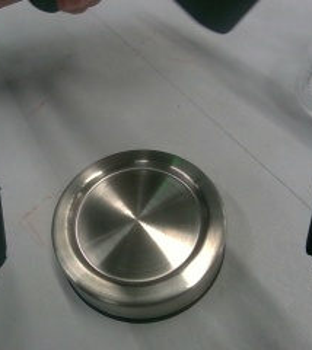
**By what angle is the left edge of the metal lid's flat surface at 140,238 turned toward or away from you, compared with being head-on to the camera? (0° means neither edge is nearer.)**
6 degrees away from me.

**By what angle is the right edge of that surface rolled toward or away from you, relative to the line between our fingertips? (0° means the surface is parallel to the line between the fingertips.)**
8 degrees toward me.

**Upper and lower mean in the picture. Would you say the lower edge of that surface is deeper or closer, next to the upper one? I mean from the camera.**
Closer.

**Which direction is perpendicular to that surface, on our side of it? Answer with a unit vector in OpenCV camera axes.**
(-0.06, -0.56, -0.82)

